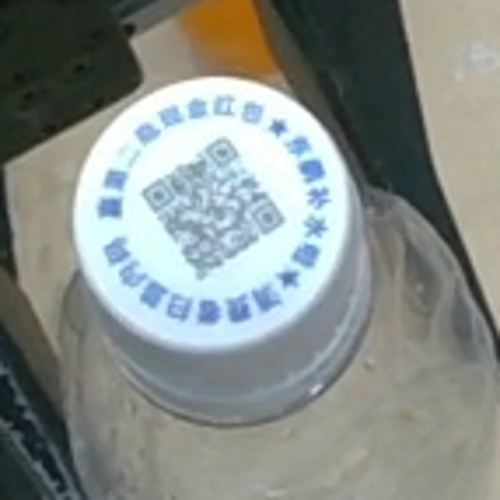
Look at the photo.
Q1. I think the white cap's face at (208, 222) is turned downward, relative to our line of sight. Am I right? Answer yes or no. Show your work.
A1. Normal (right, down, forward): [-0.06, -0.21, -0.98]
Result: No

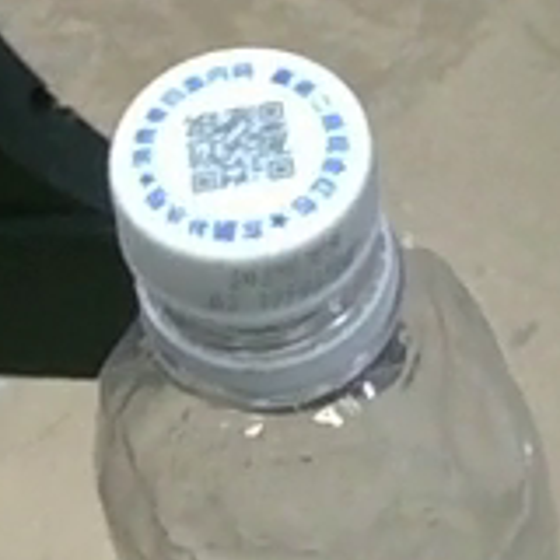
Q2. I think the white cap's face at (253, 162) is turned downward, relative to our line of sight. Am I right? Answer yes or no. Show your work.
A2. Normal (right, down, forward): [-0.16, -0.48, -0.86]
Result: No

